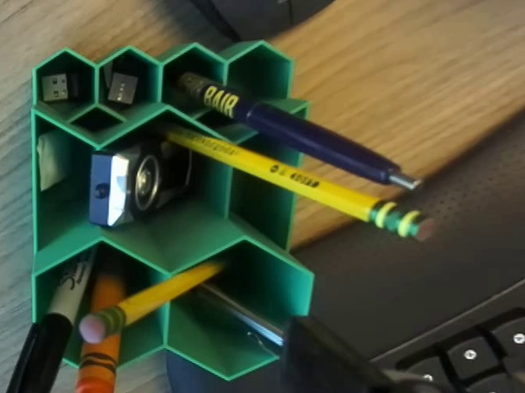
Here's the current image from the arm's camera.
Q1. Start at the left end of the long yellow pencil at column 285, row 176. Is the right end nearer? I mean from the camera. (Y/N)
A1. Y

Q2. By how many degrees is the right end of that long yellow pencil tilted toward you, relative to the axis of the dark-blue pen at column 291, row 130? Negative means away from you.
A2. 2

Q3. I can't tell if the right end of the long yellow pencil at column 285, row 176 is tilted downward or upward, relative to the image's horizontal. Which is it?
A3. downward

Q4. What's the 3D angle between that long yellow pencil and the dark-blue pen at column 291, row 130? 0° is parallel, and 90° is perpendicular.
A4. 5 degrees

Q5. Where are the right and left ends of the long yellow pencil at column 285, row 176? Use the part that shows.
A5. column 431, row 233 and column 159, row 126

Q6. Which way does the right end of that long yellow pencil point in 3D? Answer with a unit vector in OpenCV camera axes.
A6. x=0.68, y=0.34, z=-0.65

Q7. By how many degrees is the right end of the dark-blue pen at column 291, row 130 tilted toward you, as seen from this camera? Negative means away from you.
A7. 41

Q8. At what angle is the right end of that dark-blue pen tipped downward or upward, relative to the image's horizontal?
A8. 24 degrees downward

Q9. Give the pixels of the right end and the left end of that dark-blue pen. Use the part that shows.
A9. column 417, row 187 and column 178, row 80

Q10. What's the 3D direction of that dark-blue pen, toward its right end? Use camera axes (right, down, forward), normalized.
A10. x=0.66, y=0.43, z=-0.62

